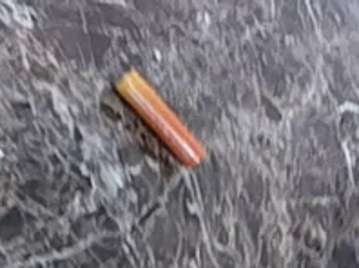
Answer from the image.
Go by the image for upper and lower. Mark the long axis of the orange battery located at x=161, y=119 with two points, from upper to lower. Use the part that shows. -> x=121, y=76 and x=199, y=163
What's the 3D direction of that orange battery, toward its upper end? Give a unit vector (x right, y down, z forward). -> [-0.63, -0.75, -0.20]
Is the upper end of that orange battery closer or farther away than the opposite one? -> Closer.
